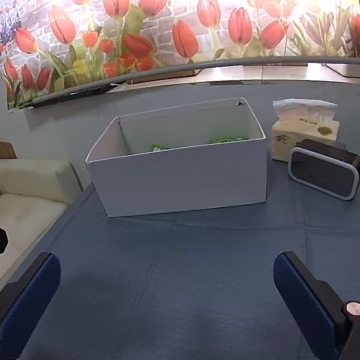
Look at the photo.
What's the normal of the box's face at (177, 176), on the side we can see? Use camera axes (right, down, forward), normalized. (-0.05, 0.57, -0.82)
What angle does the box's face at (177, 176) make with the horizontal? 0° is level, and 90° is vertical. 89°
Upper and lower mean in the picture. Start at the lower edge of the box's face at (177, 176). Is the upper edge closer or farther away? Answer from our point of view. Closer
